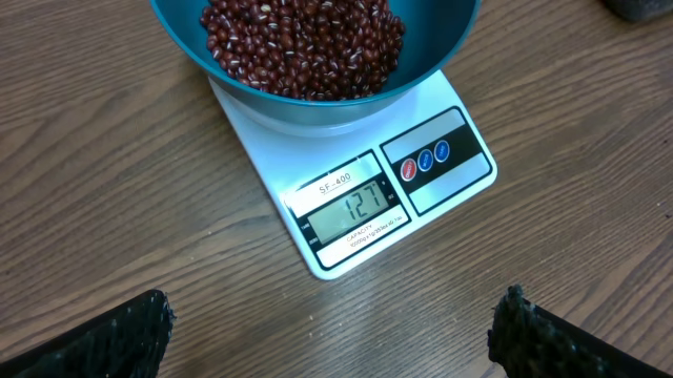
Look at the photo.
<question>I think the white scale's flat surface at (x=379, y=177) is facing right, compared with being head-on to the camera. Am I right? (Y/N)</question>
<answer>Y</answer>
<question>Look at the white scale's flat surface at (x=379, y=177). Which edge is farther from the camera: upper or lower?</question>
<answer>Upper</answer>
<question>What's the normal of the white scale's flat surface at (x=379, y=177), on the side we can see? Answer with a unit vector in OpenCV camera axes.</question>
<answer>(0.15, -0.13, -0.98)</answer>
